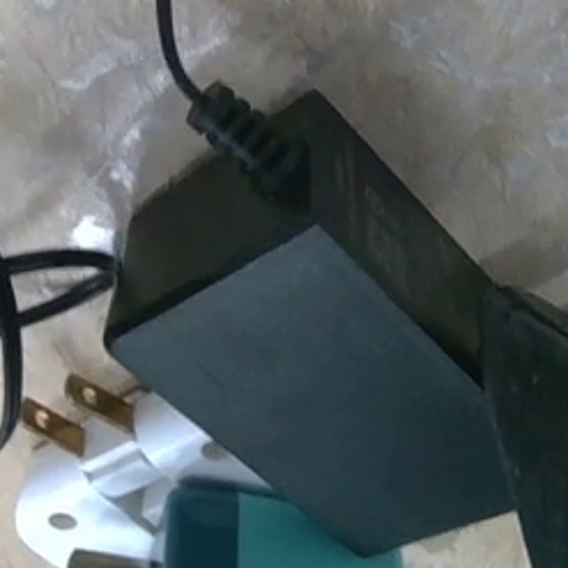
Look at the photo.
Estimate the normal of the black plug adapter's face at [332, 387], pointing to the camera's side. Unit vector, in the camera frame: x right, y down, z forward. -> [-0.04, 0.67, -0.74]
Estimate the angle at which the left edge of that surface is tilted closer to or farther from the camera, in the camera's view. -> 1° farther from the camera
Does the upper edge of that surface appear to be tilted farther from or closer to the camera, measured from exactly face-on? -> closer to the camera
